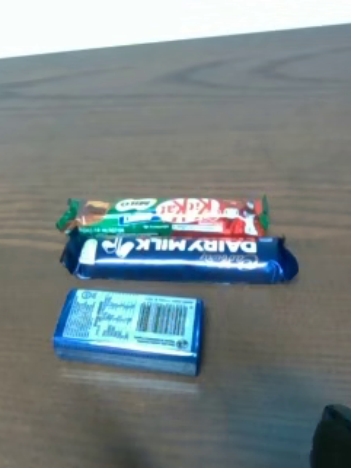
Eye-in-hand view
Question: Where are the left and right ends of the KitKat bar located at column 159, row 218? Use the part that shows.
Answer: column 57, row 215 and column 267, row 221

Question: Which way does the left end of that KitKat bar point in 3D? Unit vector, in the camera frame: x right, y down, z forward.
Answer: [-0.99, -0.04, 0.10]

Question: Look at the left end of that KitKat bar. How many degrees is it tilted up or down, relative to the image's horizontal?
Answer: 1 deg up

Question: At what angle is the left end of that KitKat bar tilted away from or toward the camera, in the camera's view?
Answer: 8 deg away

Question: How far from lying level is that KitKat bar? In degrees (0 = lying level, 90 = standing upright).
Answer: 0 deg

